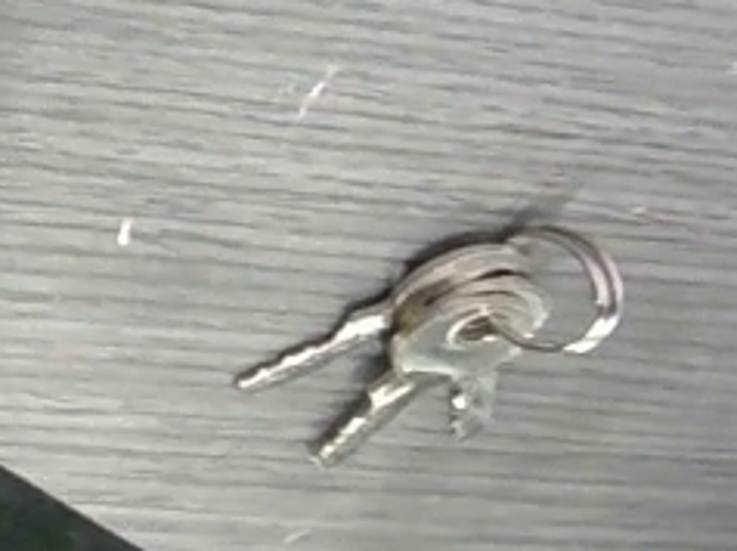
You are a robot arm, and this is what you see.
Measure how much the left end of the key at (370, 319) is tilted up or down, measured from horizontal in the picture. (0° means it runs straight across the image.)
Down by 32°.
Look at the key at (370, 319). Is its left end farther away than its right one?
Yes.
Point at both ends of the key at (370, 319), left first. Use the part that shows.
(245, 397) and (506, 236)
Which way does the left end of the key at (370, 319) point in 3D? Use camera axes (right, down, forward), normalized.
(-0.79, 0.58, 0.21)
